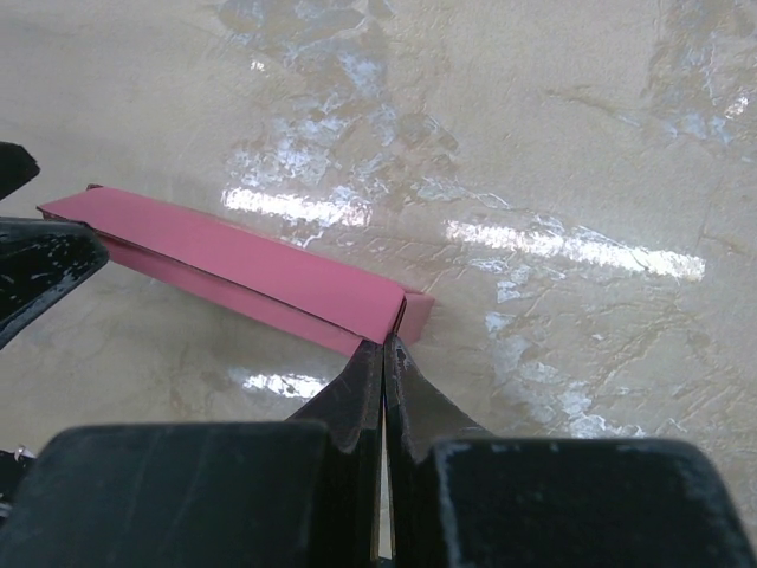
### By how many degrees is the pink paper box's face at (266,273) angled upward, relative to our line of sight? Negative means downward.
43

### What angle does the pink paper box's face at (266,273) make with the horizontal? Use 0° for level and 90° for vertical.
41°

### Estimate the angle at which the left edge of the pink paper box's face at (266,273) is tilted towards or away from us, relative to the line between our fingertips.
3° towards

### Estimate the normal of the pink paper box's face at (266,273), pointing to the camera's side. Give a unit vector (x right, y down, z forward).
x=0.04, y=-0.67, z=-0.74

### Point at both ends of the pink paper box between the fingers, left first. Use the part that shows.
(43,194) and (420,338)

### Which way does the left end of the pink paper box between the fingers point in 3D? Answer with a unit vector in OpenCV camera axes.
x=-0.92, y=-0.33, z=0.23

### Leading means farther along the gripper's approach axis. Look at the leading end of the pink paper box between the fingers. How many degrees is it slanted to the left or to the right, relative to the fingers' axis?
67° left

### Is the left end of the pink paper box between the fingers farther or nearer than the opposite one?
Farther

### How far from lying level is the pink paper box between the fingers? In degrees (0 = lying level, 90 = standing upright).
1°

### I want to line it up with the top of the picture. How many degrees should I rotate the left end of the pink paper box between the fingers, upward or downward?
Turn it 21° down

